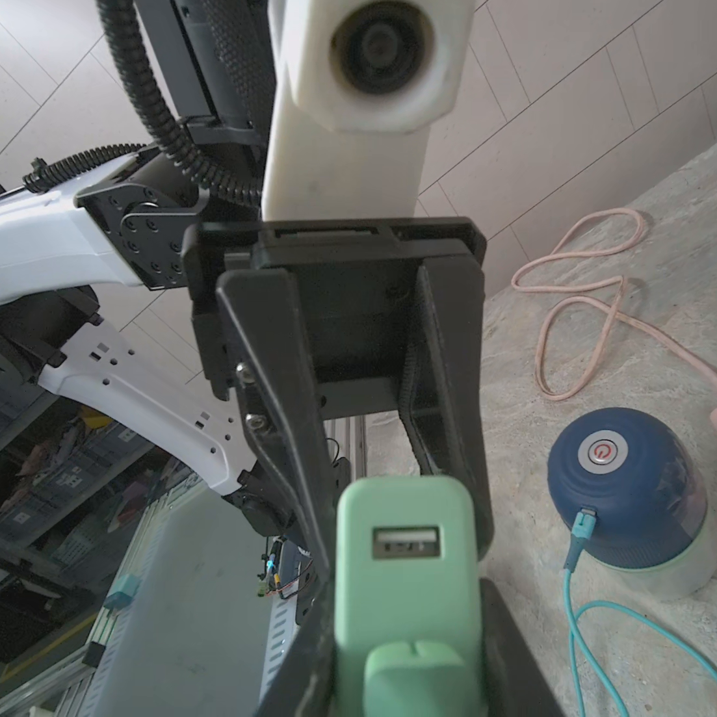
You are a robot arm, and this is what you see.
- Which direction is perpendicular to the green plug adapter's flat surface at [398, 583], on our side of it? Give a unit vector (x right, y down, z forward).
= (-0.04, -0.35, -0.94)
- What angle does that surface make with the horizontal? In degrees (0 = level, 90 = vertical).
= 49°
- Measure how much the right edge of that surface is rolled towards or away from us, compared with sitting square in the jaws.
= away by 3°
